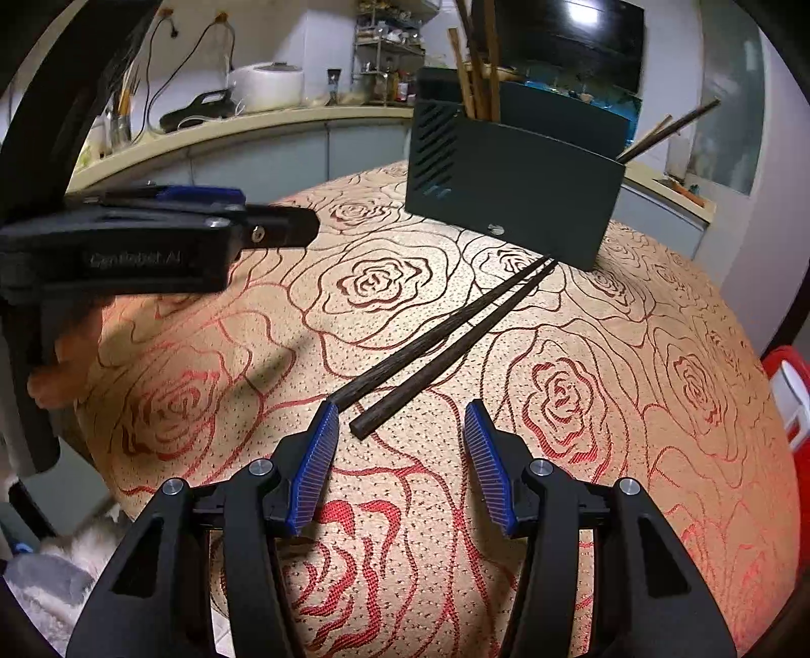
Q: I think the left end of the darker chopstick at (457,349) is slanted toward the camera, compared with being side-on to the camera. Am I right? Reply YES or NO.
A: YES
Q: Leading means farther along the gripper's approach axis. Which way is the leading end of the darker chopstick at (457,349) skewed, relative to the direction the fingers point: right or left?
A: Right
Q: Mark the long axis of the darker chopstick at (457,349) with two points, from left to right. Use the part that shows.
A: (352,433) and (557,261)
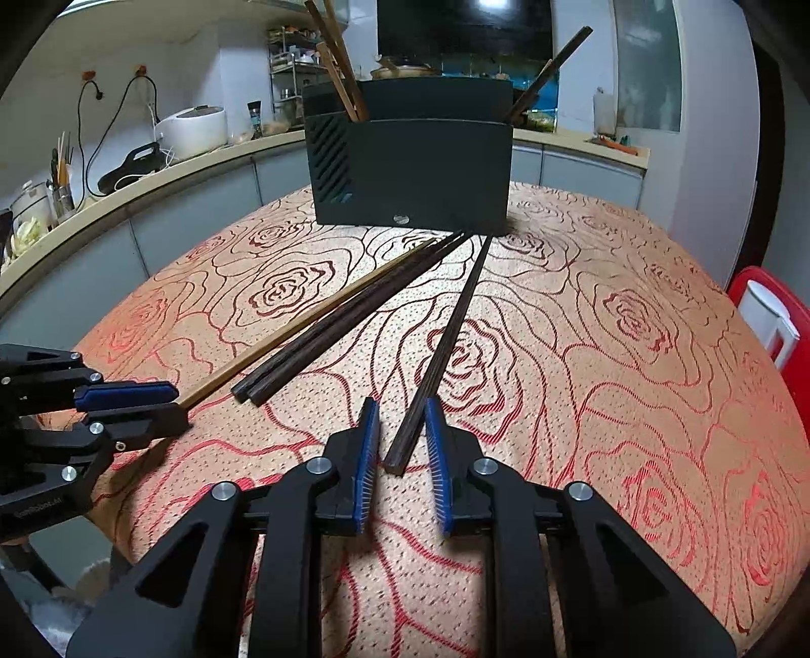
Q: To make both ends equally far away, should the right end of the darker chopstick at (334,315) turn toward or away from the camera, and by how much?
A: Turn it 42° toward the camera
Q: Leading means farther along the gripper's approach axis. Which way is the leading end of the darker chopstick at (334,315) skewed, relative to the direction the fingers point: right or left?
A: Right
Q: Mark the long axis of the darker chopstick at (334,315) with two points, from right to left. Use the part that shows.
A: (441,240) and (233,395)
